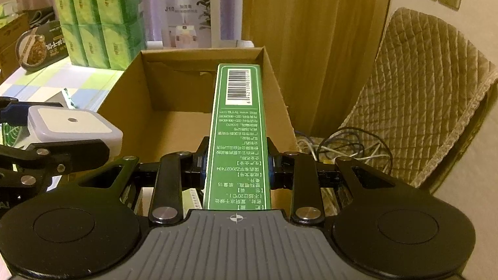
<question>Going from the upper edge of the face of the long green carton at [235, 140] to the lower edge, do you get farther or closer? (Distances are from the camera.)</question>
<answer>Closer.</answer>
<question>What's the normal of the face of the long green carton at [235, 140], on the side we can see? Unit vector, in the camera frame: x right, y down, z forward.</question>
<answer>[0.03, -0.62, -0.78]</answer>
